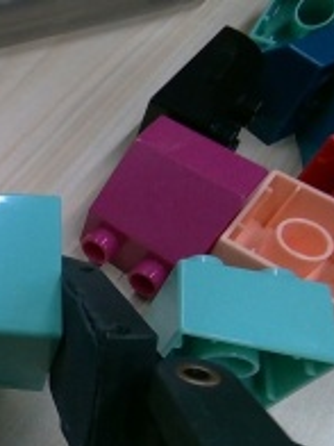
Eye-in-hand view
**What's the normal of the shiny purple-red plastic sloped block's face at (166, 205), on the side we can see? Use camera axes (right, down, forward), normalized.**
x=-0.11, y=-0.05, z=-0.99

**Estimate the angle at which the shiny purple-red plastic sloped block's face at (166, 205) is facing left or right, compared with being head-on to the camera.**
7° left

